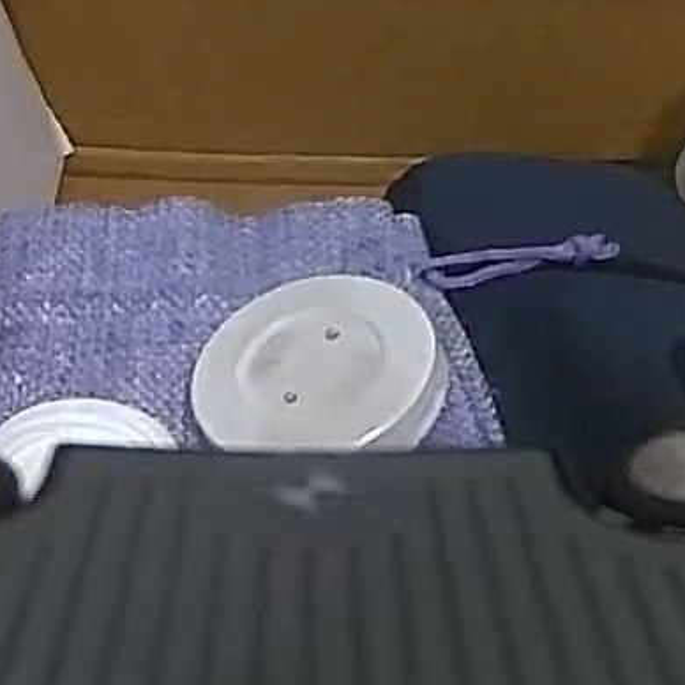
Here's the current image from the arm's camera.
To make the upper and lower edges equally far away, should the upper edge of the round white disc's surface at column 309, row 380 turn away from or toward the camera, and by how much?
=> Turn it toward the camera by 39°
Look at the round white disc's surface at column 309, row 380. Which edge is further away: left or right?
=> The left edge
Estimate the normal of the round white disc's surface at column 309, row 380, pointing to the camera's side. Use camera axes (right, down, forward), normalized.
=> [-0.24, -0.63, -0.74]
